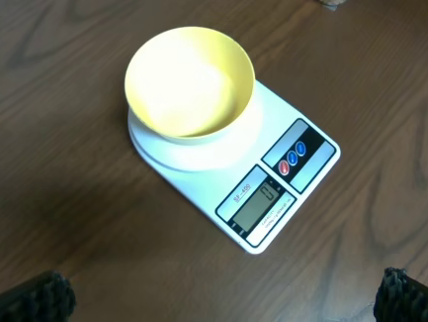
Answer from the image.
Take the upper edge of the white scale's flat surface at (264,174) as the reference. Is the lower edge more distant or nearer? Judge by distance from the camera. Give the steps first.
Normal (right, down, forward): (0.06, -0.31, -0.95)
Result: Nearer.

